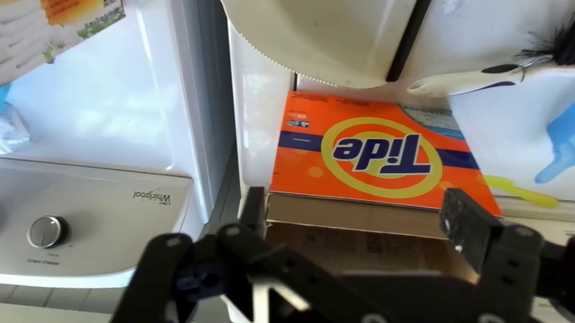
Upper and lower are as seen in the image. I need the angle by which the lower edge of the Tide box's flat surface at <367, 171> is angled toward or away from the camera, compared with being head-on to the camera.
47° toward the camera
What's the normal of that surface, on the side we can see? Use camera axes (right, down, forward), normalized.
(0.06, -0.73, -0.68)
